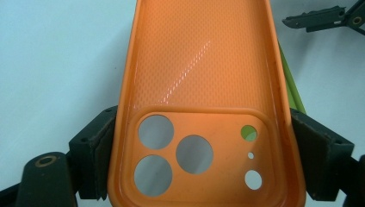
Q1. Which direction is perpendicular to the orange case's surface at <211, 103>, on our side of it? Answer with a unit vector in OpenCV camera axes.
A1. [-0.01, -0.37, -0.93]

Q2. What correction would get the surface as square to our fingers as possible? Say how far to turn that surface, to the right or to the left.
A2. 0 degrees

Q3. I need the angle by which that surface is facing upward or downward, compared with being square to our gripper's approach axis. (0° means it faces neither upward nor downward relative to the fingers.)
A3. 39 degrees upward

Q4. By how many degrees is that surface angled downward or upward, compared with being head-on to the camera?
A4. 22 degrees upward

